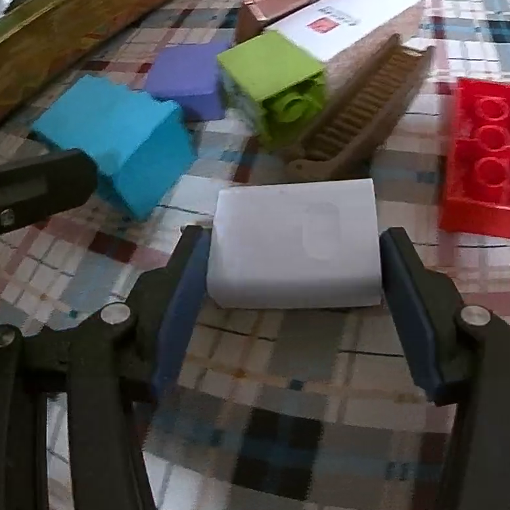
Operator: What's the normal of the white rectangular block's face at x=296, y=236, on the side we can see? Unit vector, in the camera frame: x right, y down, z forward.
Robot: x=-0.21, y=-0.45, z=-0.87
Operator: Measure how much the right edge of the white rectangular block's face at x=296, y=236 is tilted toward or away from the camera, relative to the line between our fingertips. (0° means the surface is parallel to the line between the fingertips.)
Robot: 8° toward.
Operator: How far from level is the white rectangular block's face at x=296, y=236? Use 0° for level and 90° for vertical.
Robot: 1°.
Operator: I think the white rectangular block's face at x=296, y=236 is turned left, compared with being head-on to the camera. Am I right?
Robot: Yes.
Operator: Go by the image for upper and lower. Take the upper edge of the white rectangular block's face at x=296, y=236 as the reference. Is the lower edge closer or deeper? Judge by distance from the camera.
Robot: Closer.
